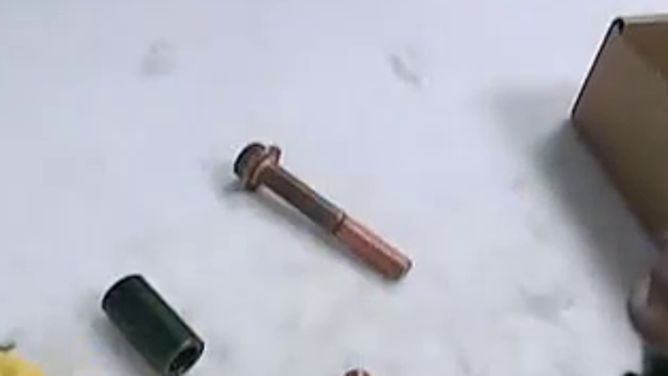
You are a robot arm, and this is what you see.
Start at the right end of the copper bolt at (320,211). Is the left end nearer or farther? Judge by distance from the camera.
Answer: farther
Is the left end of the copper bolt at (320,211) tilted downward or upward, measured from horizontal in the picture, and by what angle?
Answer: 37 deg up
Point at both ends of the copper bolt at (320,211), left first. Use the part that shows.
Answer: (240,152) and (405,275)
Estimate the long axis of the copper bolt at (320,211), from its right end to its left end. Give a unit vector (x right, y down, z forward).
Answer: (-0.76, -0.58, 0.31)
